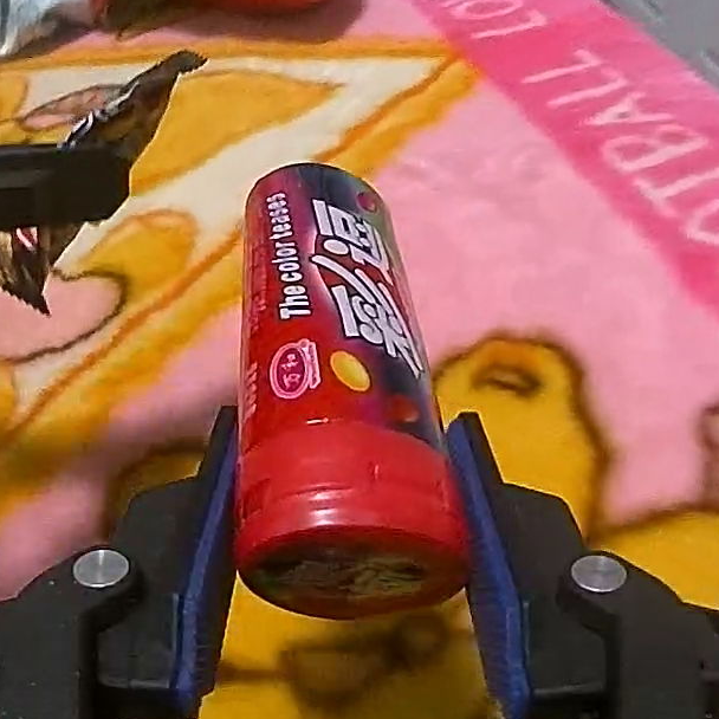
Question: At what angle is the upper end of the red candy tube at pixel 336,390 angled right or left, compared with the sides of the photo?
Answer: Left by 4°

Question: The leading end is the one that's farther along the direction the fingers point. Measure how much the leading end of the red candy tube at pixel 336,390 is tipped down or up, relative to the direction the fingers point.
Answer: Up by 22°

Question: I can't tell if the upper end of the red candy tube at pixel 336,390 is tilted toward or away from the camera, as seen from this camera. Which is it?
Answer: Away

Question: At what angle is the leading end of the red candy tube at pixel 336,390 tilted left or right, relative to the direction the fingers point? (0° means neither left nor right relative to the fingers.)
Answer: Left by 4°

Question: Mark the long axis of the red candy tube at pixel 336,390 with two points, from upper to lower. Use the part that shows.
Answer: 322,162 and 352,617

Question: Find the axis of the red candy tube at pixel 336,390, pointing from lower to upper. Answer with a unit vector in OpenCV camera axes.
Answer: [-0.07, -0.71, 0.70]

